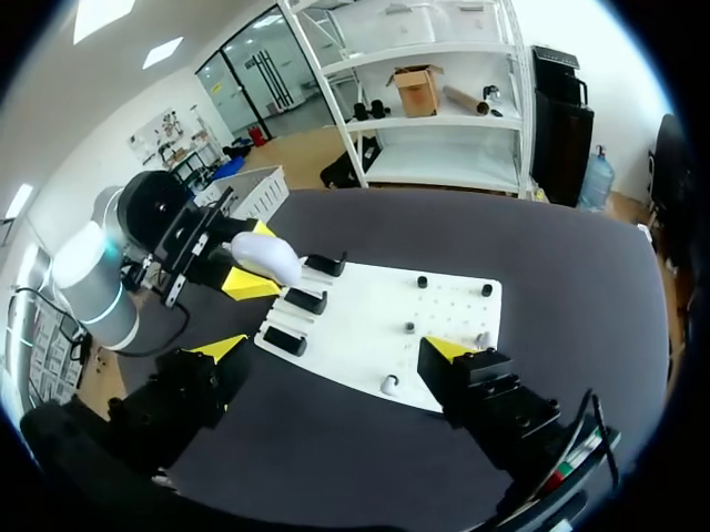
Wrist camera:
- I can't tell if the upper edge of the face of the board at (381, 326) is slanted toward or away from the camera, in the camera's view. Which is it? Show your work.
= Normal (right, down, forward): (-0.29, -0.59, -0.75)
Result: Away.
